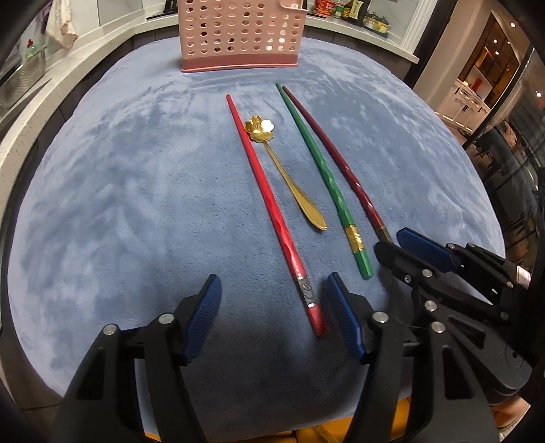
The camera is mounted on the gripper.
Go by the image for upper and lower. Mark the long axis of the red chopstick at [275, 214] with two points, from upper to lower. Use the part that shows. [227, 94] and [323, 335]
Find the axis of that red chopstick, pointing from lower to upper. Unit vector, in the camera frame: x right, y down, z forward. [-0.33, -0.87, 0.37]
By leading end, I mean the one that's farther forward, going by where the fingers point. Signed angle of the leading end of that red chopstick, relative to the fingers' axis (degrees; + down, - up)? -51
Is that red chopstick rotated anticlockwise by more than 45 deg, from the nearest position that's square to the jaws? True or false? False
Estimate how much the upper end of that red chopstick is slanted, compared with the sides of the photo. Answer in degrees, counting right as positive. -22
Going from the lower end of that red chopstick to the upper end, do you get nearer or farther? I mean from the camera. Farther
